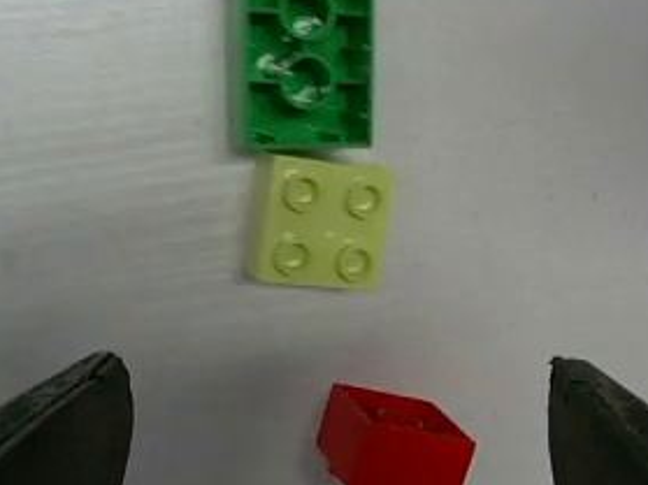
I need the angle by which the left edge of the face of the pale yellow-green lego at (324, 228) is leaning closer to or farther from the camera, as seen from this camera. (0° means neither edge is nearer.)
Closer by 14 degrees

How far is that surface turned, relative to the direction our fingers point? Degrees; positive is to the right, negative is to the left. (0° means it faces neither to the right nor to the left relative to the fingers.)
21

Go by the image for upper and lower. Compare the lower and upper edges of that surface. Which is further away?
Lower

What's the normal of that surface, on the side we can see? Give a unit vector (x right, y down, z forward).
x=0.24, y=0.20, z=-0.95

